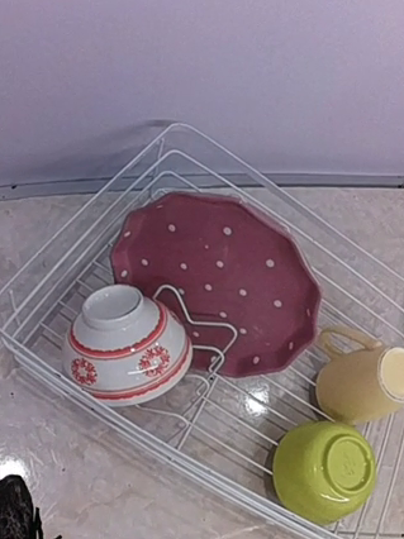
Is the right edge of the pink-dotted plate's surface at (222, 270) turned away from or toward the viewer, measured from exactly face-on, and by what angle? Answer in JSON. {"direction": "toward", "degrees": 22}
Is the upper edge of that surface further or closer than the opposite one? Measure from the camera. closer
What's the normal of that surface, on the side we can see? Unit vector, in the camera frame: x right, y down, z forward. [-0.36, 0.51, -0.78]
